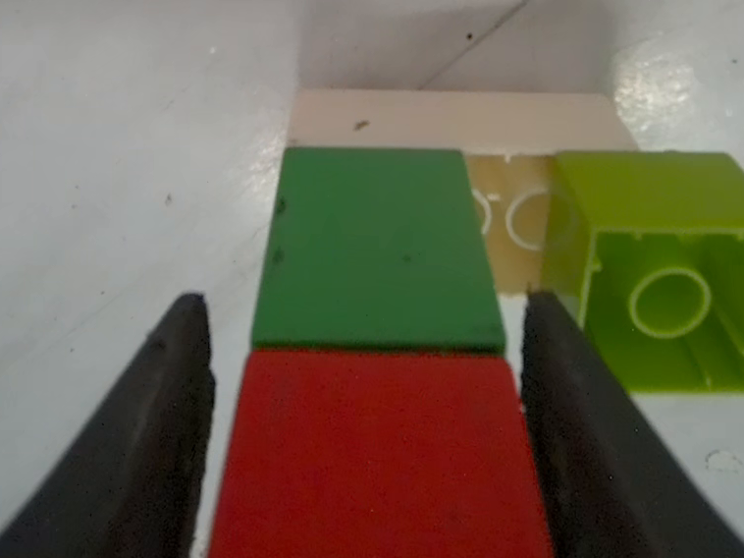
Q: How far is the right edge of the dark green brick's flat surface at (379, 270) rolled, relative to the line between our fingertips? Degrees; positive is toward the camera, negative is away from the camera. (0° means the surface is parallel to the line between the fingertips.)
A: -2
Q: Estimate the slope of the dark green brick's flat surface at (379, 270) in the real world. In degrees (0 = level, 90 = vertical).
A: 89 deg
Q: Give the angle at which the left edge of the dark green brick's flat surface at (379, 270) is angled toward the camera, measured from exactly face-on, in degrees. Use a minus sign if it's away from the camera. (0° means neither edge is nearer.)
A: 3
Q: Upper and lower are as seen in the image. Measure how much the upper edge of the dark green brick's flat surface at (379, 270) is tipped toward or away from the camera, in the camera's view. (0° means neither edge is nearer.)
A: away from the camera by 47 deg
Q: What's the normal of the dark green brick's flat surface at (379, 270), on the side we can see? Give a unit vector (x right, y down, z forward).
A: (0.03, -0.72, -0.69)
